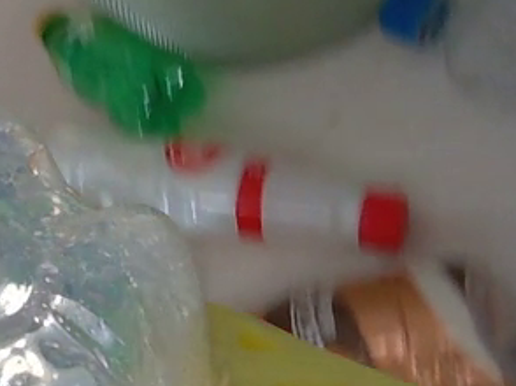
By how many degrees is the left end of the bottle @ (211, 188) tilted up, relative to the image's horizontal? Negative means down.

12

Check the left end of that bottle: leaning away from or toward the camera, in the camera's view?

away

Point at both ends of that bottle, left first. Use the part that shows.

(45, 154) and (407, 229)

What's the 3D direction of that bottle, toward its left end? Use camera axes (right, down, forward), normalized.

(-0.95, -0.19, 0.24)

